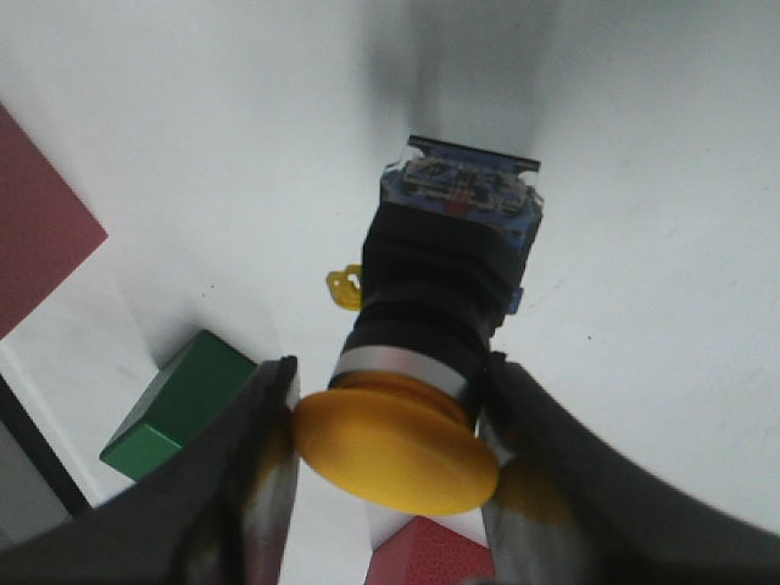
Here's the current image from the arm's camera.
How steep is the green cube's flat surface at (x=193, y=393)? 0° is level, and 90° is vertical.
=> 88 deg
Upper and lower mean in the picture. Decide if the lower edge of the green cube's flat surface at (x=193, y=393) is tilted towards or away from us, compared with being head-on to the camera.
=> towards us
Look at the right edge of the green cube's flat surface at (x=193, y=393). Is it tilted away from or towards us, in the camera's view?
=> away from us
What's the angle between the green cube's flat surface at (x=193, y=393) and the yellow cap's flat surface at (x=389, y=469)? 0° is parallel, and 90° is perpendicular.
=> 88 deg
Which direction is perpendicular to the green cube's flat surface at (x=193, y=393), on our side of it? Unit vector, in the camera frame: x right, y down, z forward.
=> (0.61, -0.50, -0.62)
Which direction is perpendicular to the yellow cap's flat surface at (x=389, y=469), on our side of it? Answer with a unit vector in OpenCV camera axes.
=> (-0.28, 0.64, -0.72)
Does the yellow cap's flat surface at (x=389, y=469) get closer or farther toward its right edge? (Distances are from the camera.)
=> closer
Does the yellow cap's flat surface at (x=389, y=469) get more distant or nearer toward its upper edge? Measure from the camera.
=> nearer
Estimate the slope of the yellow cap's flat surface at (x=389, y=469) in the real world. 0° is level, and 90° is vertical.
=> 2 deg
